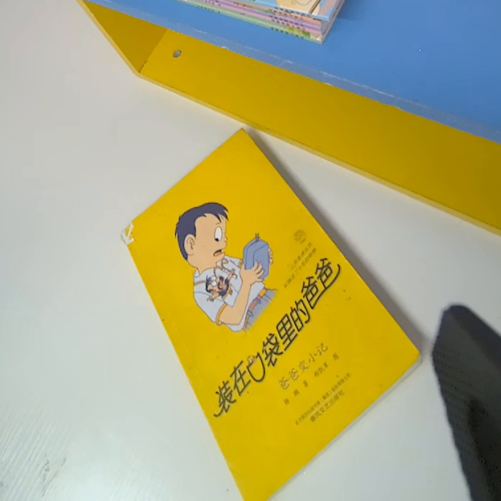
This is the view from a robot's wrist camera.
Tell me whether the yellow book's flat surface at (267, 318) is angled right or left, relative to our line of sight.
left
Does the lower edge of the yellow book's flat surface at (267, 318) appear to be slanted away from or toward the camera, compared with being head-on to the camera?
toward
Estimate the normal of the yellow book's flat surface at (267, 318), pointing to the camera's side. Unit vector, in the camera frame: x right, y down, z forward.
[-0.27, -0.24, -0.93]
